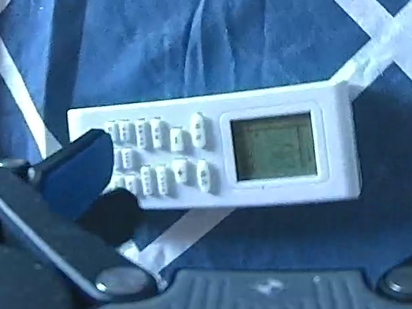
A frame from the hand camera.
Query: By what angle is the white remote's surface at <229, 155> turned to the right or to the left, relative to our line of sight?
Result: 17 degrees left
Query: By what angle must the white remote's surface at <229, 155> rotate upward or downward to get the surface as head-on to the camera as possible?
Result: turn it 6 degrees up
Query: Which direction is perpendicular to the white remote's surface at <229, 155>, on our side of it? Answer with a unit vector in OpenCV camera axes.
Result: x=-0.33, y=0.10, z=-0.94
